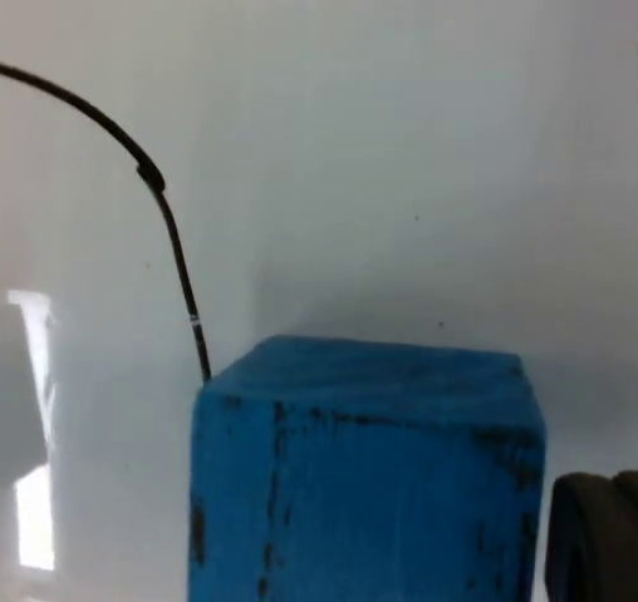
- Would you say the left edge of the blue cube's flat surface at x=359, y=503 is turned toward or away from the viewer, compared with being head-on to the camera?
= Away.
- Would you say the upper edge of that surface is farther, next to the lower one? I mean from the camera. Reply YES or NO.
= NO
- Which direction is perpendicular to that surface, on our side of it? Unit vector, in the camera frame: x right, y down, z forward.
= x=-0.23, y=0.08, z=-0.97
